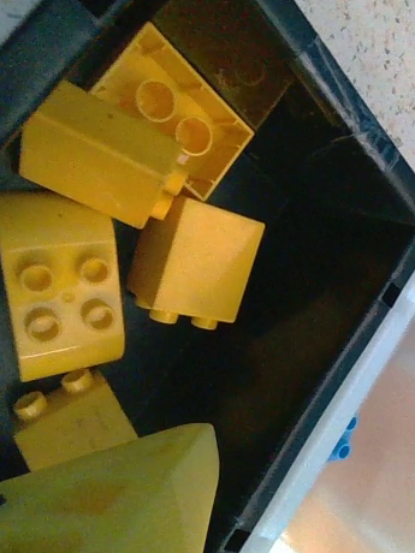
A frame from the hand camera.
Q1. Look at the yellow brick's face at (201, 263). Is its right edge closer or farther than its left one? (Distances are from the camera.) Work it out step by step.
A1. Normal (right, down, forward): [0.36, 0.22, -0.91]
Result: farther

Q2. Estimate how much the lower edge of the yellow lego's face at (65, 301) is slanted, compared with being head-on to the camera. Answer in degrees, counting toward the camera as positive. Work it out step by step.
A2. Normal (right, down, forward): [0.36, 0.21, -0.91]
Result: -15

